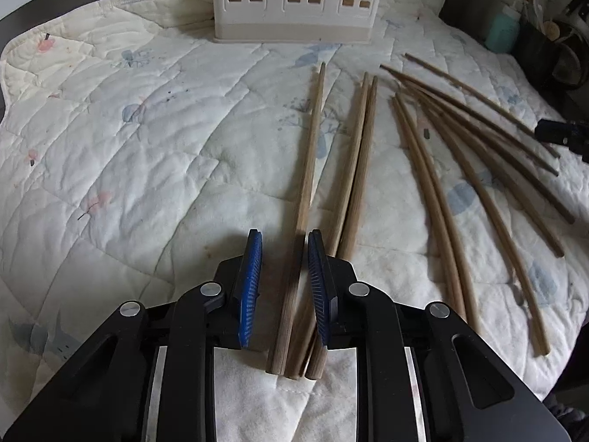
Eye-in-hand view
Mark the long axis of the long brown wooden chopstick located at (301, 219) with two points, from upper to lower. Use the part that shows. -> (322, 62) and (274, 374)
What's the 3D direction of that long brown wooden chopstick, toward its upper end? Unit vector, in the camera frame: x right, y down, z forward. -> [0.14, -0.86, 0.48]
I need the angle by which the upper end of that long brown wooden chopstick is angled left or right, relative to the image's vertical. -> 9 deg right
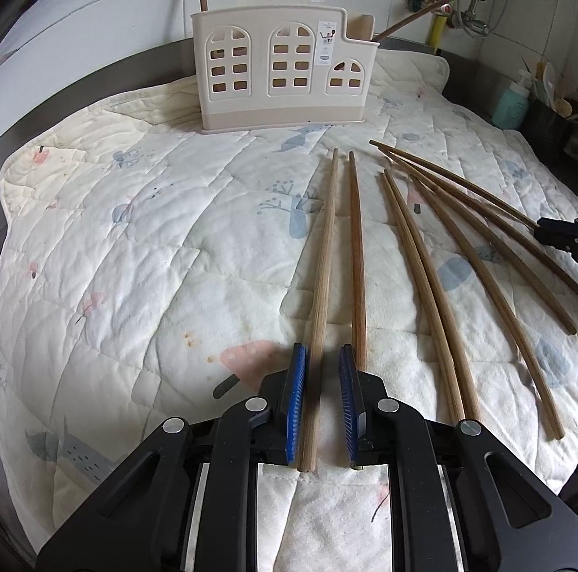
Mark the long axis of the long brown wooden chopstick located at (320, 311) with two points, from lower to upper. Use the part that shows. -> (304, 472) and (336, 148)
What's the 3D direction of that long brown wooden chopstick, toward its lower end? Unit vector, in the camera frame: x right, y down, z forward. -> [-0.15, 0.83, -0.53]
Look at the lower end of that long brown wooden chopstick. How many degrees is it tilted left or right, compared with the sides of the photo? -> 6 deg left
